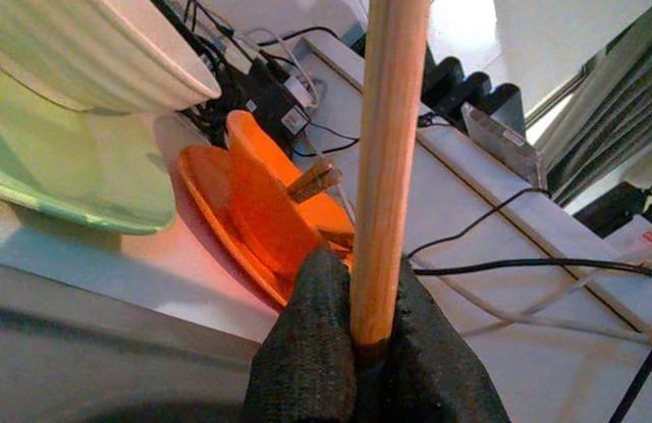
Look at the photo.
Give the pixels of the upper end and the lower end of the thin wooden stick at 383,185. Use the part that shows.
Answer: 399,0 and 369,350
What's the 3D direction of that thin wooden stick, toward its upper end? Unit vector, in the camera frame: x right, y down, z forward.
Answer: [0.06, -0.99, -0.11]
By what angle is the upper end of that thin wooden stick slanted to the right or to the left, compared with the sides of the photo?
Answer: 5° right
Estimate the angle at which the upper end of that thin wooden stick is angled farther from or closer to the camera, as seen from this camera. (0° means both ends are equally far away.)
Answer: 3° closer
